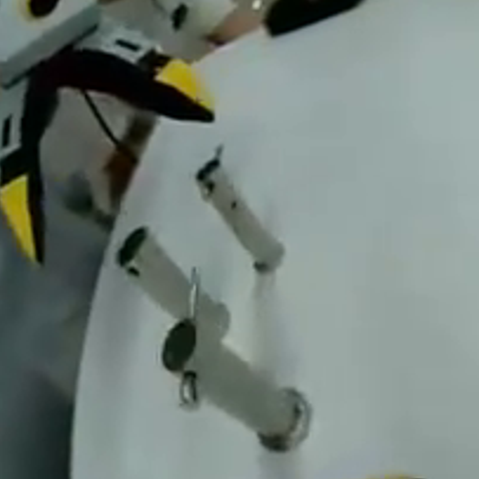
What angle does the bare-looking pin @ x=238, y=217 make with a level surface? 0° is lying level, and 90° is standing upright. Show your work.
Ends: lower x=278, y=266; upper x=201, y=166
Axis, upper to lower (right, down, forward): (0.56, 0.61, 0.55)
Up: (-0.55, -0.63, -0.55)
Result: 88°

